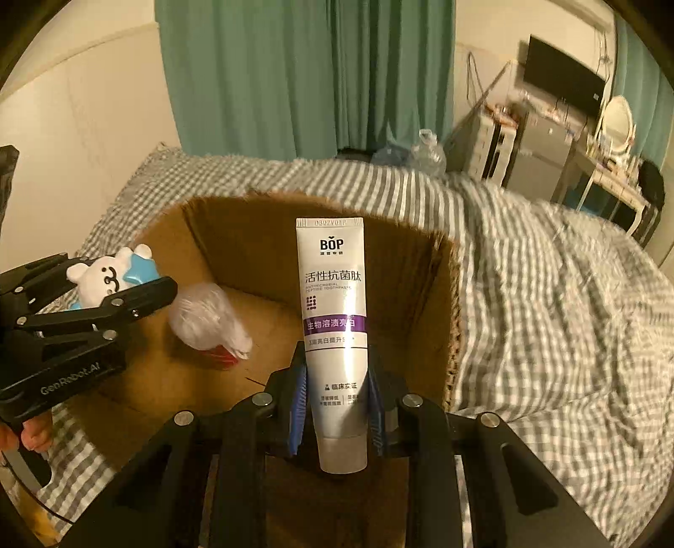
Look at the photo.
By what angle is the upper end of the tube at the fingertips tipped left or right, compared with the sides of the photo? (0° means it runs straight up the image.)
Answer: Left by 4 degrees
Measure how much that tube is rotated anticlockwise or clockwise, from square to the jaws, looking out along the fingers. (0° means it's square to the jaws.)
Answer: Anticlockwise by 4 degrees
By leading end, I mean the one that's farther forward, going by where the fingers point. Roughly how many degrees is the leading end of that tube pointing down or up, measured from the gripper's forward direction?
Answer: Up by 70 degrees
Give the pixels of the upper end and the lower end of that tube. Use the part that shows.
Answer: 327,216 and 346,473
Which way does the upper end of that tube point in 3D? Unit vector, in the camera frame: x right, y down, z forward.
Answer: x=-0.07, y=-0.99, z=0.12
